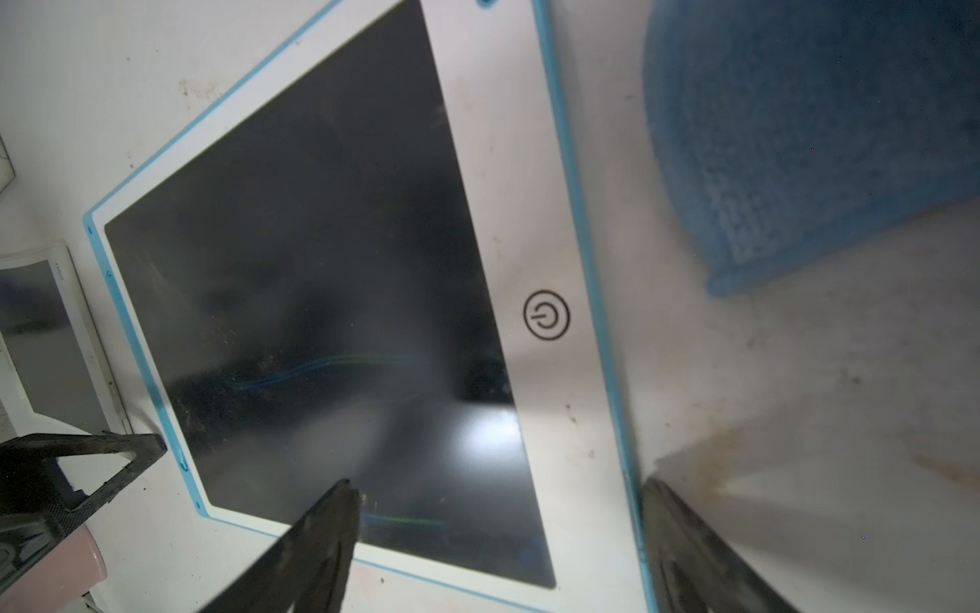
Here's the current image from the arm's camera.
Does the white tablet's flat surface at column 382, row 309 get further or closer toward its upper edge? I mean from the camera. Closer
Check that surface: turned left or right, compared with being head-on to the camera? Left
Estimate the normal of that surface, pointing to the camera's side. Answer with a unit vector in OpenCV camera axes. (-0.42, 0.25, -0.87)
